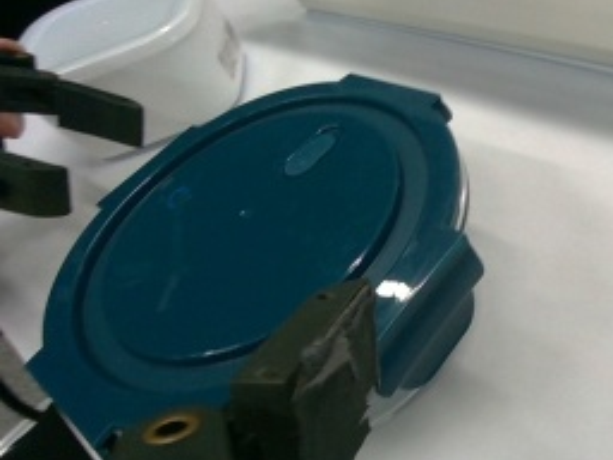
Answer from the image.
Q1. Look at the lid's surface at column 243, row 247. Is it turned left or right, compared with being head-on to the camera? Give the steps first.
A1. Normal (right, down, forward): [-0.47, -0.62, -0.63]
Result: Left.

